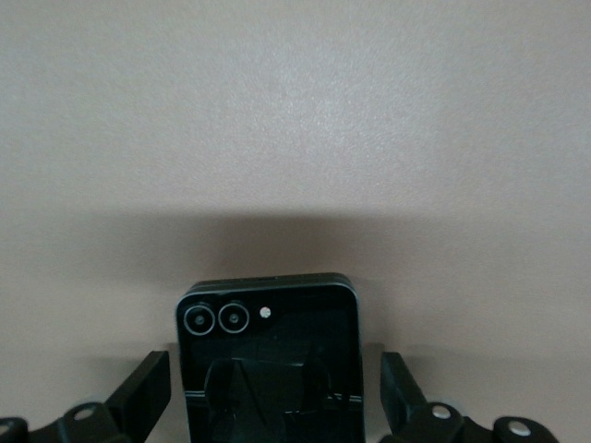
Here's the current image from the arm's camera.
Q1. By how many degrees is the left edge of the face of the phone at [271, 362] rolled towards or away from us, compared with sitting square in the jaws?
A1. 0 deg

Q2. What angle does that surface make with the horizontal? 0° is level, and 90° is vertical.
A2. 2 deg

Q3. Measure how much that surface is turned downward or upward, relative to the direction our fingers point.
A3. 0 deg

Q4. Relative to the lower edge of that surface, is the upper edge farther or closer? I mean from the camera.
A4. Closer

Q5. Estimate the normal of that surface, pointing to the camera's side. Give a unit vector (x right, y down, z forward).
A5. (-0.01, 0.08, -1.00)

